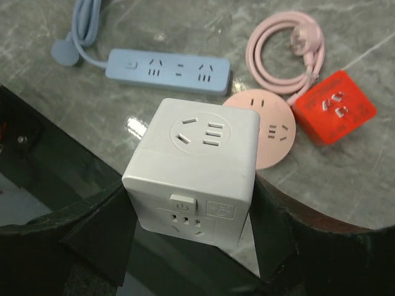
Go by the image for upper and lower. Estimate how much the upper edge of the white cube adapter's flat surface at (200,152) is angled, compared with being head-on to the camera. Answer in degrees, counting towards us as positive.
-37
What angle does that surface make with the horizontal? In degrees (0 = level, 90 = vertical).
41°
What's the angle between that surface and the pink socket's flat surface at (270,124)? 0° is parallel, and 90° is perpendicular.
41°
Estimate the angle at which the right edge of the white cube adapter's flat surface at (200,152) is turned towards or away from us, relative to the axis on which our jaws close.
1° away from us
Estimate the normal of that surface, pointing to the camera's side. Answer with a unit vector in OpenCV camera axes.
[-0.01, -0.62, -0.79]
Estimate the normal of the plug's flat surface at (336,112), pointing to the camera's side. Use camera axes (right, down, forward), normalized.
[-0.25, -0.03, -0.97]
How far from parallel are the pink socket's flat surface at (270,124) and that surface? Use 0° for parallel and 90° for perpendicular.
3°
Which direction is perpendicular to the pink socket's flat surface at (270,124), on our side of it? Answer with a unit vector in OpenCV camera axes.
[-0.24, 0.02, -0.97]
